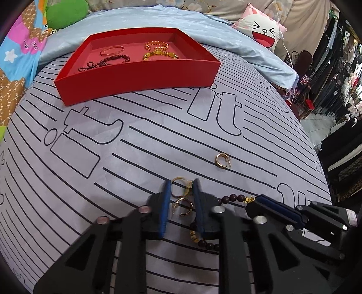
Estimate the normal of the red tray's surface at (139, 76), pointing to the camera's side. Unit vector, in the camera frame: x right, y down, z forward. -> x=0.29, y=0.87, z=-0.40
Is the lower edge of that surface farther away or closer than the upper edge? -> farther away
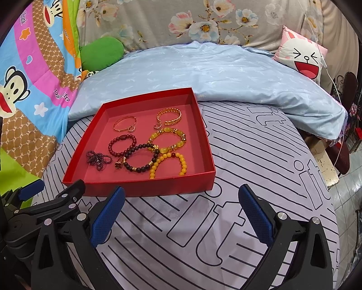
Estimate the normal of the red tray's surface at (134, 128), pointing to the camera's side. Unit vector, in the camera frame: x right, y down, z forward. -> x=-0.11, y=-0.67, z=-0.73
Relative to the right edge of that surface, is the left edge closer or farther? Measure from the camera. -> farther
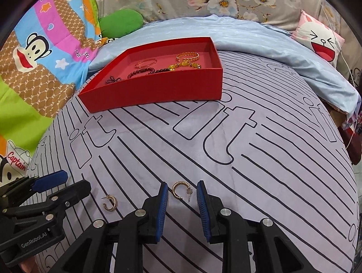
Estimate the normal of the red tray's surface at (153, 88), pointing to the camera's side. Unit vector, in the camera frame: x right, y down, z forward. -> x=-0.10, y=0.81, z=-0.58
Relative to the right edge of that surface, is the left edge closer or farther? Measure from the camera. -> farther
